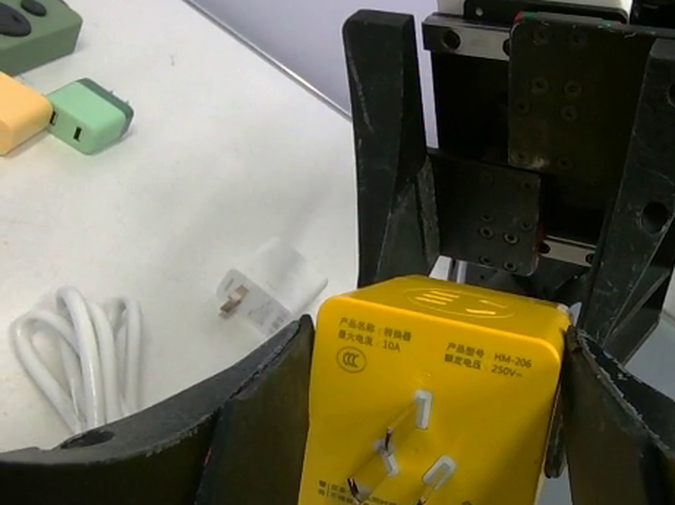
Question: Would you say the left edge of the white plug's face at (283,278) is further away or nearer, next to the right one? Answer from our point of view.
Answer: Nearer

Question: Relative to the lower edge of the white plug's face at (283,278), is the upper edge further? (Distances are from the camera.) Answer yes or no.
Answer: Yes

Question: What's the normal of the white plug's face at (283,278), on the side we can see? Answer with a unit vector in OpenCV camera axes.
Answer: (0.50, -0.63, -0.60)

